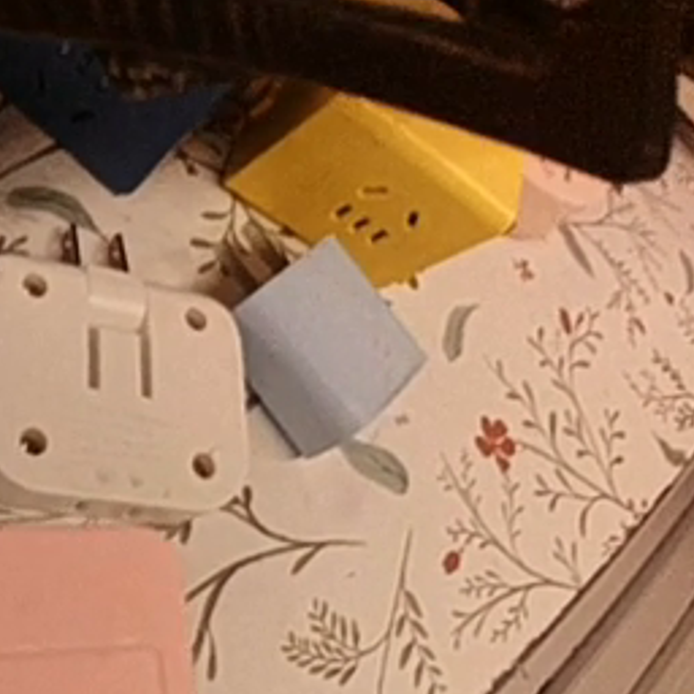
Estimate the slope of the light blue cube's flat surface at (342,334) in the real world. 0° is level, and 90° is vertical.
4°
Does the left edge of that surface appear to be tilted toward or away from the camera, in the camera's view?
toward
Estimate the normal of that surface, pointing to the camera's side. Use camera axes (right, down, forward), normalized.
[0.59, -0.37, -0.72]
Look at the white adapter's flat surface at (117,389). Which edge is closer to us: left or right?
left
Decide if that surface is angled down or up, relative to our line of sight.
up
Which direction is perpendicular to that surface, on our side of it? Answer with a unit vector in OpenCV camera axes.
[0.64, -0.40, -0.66]
